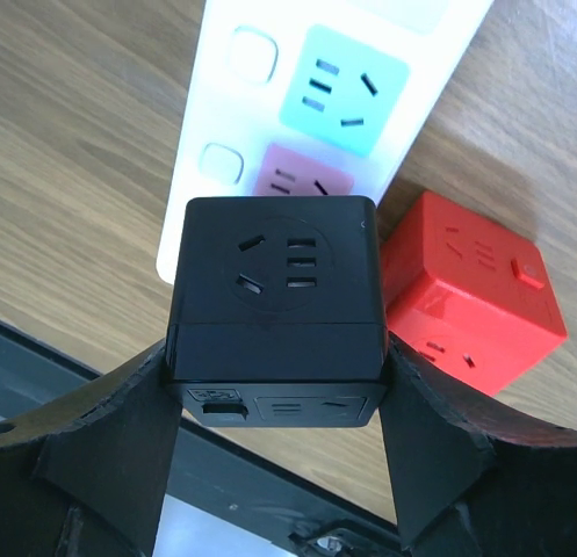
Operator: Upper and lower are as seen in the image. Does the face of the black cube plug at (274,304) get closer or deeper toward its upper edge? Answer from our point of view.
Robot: Deeper.
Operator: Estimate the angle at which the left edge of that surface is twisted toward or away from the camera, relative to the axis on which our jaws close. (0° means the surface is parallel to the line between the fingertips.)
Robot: 0 degrees.
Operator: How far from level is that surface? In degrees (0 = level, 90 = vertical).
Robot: 65 degrees.
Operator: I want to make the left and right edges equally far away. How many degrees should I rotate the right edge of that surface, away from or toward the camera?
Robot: Turn it away from the camera by 4 degrees.
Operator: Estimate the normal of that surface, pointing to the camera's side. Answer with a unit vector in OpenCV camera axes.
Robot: [-0.03, -0.41, -0.91]
